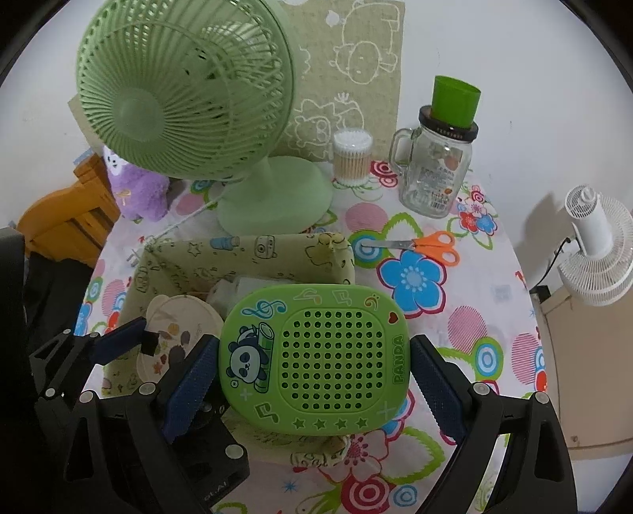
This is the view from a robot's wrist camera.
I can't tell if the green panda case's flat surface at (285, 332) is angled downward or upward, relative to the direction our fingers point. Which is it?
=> up
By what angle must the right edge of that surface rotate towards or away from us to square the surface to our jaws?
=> 0°
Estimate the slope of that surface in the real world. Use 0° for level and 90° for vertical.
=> 11°
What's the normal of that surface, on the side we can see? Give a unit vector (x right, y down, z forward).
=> [0.01, -0.40, -0.92]
